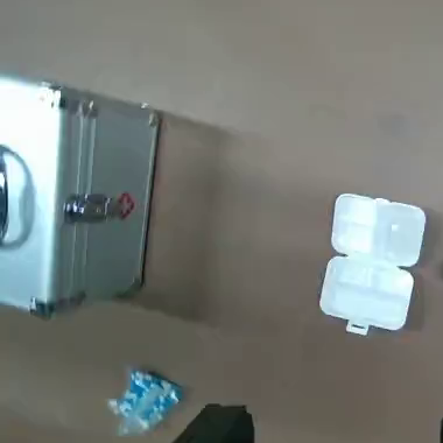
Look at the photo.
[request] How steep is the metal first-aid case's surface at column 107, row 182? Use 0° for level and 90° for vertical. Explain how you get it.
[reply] Normal (right, down, forward): [0.86, 0.21, -0.47]
Up: [-0.49, 0.08, -0.87]
Result: 90°
